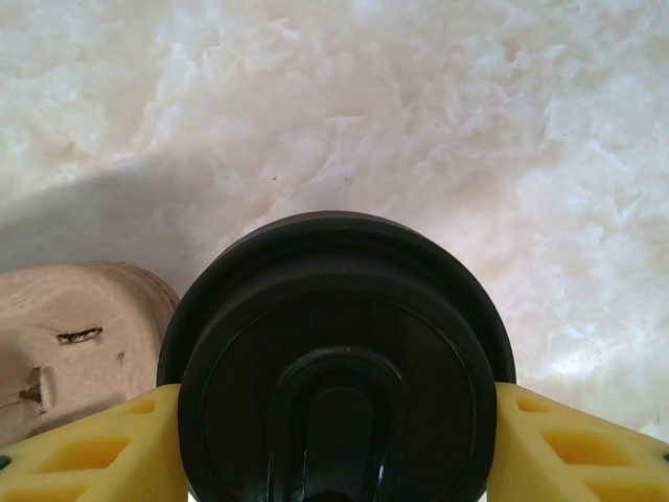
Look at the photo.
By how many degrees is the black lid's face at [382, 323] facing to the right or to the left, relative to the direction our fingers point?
to the right by 1 degree
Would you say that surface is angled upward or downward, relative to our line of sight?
downward
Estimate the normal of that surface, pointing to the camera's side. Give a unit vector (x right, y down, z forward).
(0.02, 0.11, -0.99)
